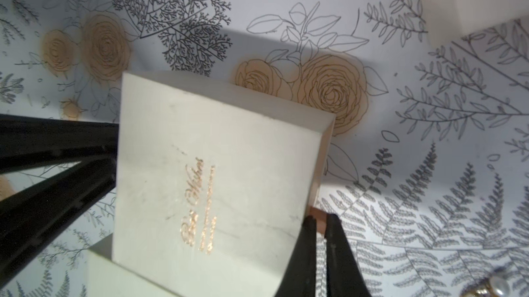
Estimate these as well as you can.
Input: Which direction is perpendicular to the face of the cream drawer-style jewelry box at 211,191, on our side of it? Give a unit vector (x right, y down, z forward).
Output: x=-0.43, y=0.31, z=-0.85
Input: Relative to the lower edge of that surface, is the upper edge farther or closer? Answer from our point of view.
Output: Closer.
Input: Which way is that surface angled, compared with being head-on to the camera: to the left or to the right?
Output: Left.
